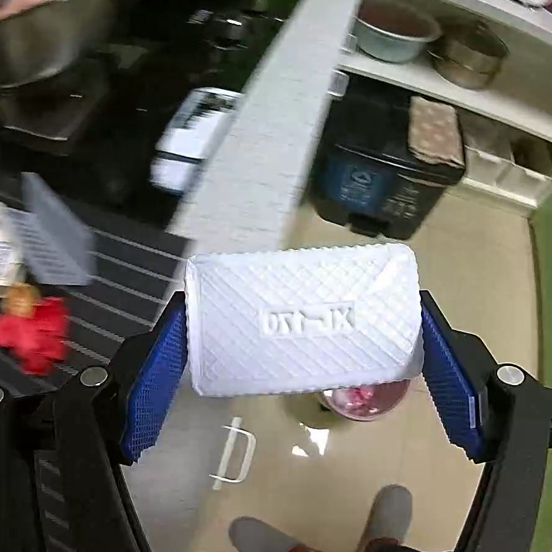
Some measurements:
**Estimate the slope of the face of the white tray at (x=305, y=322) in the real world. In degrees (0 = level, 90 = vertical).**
19°

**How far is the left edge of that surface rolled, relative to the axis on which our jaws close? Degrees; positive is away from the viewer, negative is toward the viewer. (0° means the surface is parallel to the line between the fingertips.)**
-2

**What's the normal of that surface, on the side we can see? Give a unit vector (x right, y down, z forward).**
x=-0.02, y=-0.11, z=-0.99

